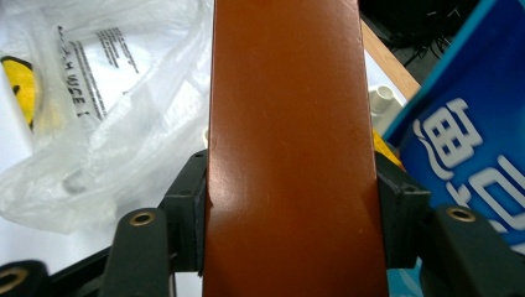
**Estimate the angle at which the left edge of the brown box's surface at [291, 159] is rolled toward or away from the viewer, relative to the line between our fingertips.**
1 degree toward

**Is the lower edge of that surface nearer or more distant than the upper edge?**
nearer

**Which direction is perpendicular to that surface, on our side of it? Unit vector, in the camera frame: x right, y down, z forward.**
x=0.02, y=-0.19, z=-0.98

